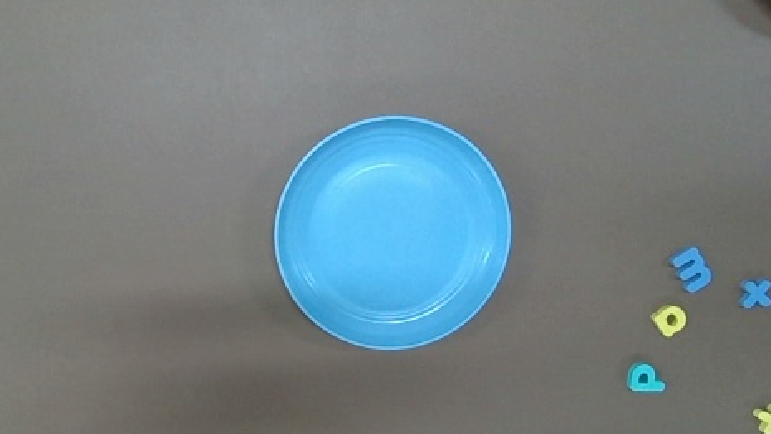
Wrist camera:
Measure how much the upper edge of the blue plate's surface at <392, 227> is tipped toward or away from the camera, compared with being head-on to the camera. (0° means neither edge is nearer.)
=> toward by 7 deg
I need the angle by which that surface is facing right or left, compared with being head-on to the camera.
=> right by 9 deg
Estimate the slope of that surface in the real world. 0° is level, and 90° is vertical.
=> 0 deg
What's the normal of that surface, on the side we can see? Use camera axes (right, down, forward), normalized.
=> (0.15, 0.10, -0.98)
